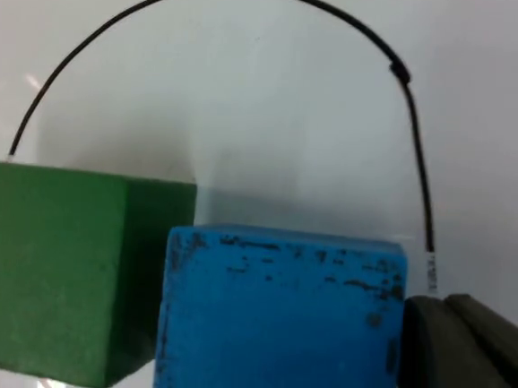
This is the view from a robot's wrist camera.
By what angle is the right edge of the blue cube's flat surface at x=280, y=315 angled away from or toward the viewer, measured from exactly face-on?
7 deg toward

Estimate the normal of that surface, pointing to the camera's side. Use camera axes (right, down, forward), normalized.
[-0.15, -0.15, -0.98]

